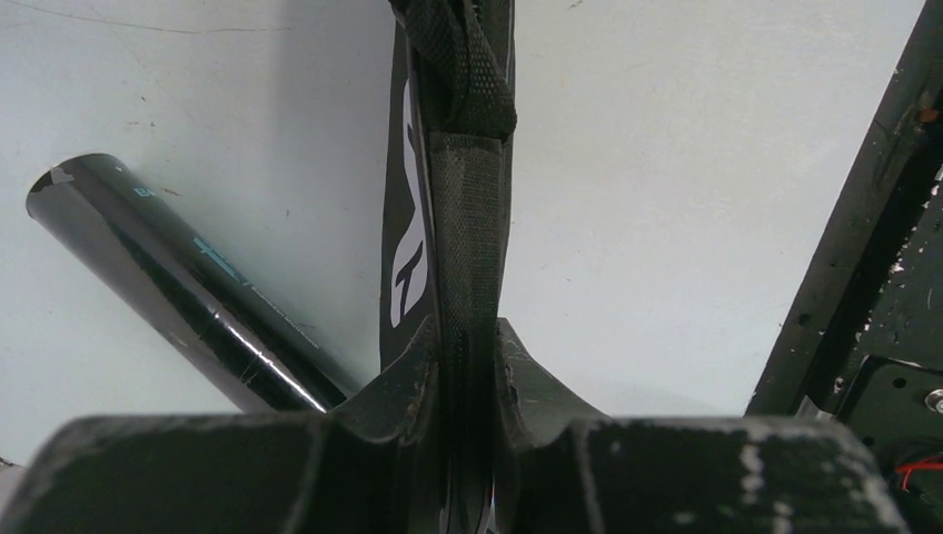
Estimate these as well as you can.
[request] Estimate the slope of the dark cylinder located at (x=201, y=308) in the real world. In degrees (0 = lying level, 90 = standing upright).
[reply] 2°
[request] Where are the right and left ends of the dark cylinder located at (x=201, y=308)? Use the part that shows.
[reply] (x=322, y=423) and (x=53, y=168)
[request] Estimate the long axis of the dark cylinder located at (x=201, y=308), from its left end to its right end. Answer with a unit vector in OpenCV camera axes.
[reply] (0.72, 0.70, 0.03)
